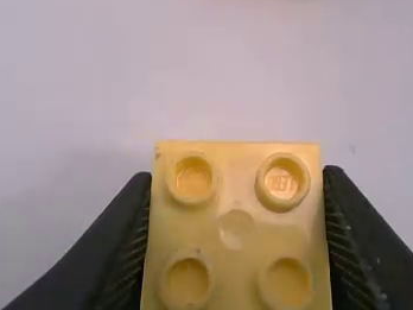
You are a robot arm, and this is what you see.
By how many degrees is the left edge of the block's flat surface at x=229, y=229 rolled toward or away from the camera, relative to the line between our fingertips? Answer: 3 degrees toward the camera.
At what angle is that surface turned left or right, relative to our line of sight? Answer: 2 degrees right.
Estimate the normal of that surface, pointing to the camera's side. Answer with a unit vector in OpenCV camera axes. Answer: (0.00, -0.15, -0.99)
